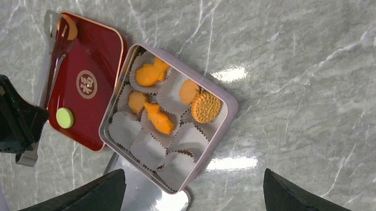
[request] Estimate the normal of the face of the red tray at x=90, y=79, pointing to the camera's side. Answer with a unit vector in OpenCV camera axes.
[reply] x=-0.45, y=0.08, z=-0.89
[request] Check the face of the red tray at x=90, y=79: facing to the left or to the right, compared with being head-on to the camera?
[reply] left
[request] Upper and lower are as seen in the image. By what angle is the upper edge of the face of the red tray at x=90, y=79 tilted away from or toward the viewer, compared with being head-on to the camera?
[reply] toward by 2 deg
